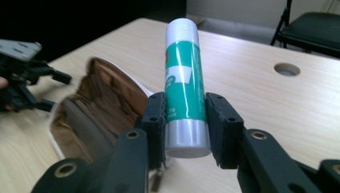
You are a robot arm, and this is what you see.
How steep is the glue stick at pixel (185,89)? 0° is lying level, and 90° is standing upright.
15°

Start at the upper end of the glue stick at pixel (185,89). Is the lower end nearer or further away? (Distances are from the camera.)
Nearer

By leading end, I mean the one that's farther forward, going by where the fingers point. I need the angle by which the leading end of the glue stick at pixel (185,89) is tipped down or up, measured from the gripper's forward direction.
41° up

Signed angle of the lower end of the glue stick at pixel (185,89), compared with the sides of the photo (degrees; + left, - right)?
-2

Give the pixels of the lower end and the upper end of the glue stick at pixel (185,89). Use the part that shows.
(187,158) and (183,18)

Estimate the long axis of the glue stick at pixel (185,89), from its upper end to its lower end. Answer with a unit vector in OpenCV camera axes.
x=-0.02, y=0.85, z=-0.52

